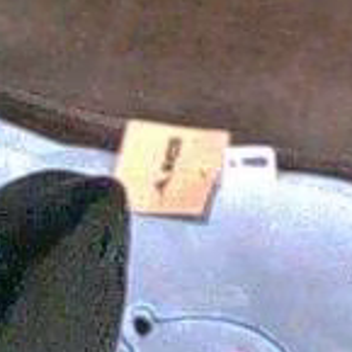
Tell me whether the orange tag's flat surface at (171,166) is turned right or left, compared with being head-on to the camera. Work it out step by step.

Normal (right, down, forward): x=-0.27, y=-0.46, z=-0.84
Result: Left.

